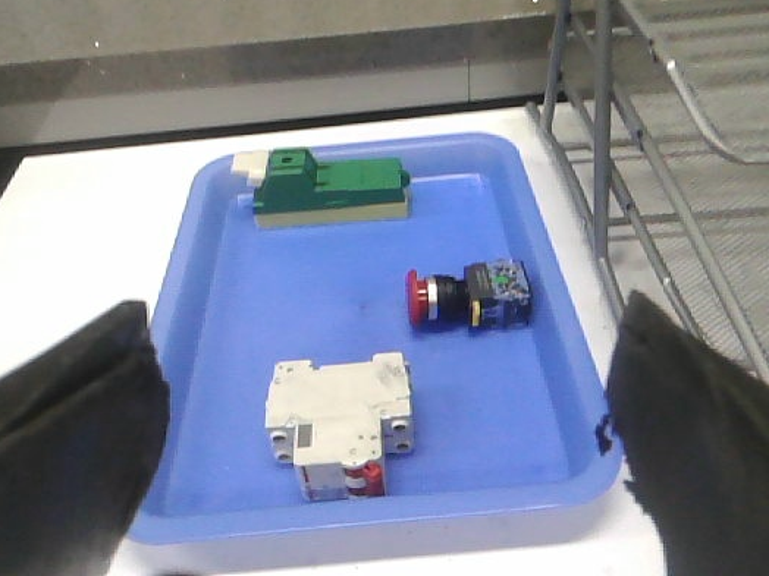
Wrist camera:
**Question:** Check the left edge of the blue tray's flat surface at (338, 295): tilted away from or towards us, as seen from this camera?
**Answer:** Away

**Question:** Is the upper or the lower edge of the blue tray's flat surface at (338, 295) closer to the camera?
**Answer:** Lower

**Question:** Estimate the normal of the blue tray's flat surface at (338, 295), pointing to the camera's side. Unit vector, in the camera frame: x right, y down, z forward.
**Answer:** (-0.08, -0.71, -0.70)

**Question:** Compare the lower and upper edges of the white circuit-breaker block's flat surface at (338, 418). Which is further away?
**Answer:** Upper

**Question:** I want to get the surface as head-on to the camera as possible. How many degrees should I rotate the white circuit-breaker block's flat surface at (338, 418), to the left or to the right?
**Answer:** Turn it 8 degrees right

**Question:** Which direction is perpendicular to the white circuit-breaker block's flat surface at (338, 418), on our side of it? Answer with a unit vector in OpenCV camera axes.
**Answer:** (-0.06, -0.70, -0.72)

